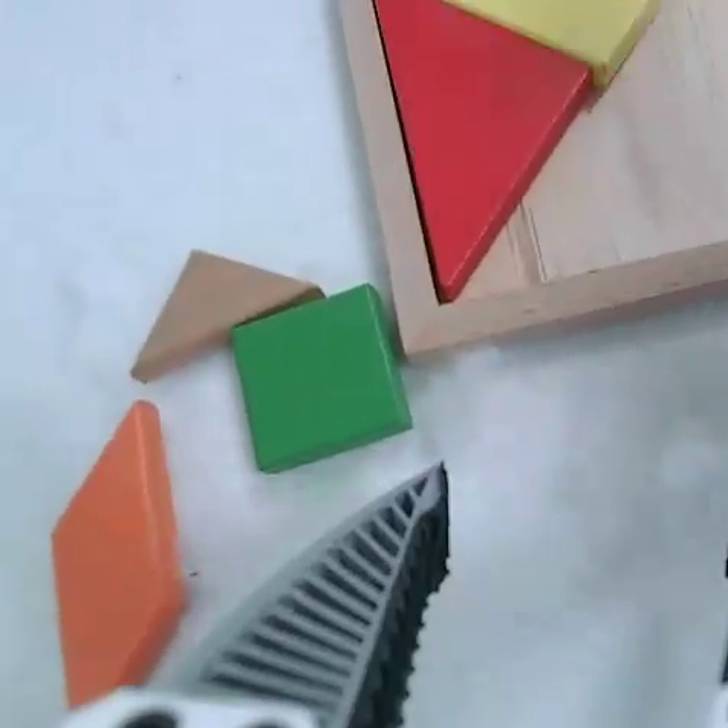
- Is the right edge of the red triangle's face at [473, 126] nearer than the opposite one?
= Yes.
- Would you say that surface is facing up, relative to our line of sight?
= Yes.
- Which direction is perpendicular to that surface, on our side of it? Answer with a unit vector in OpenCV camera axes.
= [-0.30, -0.29, -0.91]
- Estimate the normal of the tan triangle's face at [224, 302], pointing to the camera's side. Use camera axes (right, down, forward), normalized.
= [-0.30, -0.38, -0.87]
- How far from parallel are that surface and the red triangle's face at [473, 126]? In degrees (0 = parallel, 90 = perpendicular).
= 6°.
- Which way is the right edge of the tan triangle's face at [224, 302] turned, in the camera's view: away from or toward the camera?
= Toward the camera.
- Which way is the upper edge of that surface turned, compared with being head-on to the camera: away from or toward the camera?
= Away from the camera.
